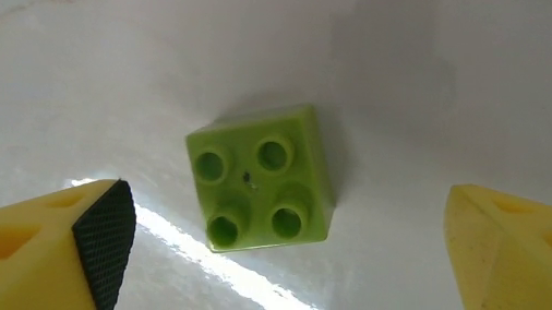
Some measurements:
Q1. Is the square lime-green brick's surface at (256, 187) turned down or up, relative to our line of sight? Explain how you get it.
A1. Normal (right, down, forward): (-0.23, 0.25, -0.94)
Result: down

